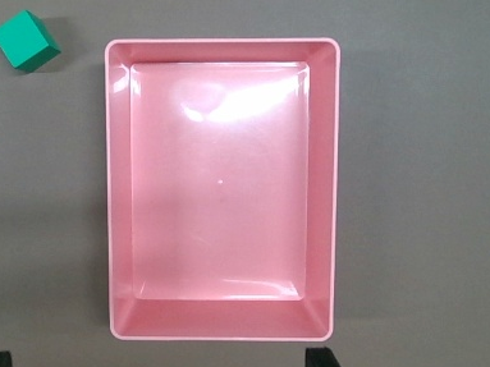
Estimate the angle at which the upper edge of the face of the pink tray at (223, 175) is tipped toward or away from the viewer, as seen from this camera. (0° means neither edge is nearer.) 6 deg toward the viewer
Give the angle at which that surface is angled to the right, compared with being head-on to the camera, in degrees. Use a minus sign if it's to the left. 1
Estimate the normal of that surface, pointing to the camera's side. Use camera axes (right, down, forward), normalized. (0.07, 0.11, -0.99)
